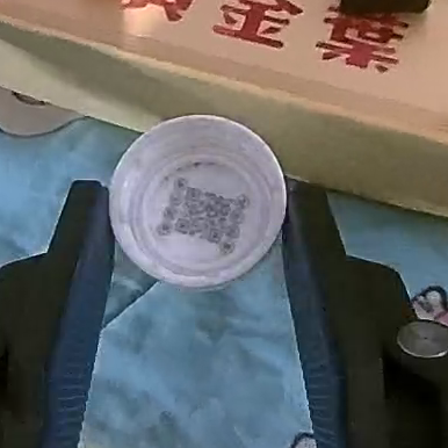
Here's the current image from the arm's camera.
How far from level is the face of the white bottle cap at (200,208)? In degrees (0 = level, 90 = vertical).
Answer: 7 deg
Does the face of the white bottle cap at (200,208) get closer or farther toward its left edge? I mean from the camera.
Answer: Farther
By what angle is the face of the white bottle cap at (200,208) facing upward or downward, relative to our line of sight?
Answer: 19 deg upward
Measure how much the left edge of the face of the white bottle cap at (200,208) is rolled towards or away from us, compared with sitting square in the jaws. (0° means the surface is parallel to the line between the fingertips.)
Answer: 8 deg away from us
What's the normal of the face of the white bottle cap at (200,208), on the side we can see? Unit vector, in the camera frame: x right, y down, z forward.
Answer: (-0.11, -0.30, -0.95)
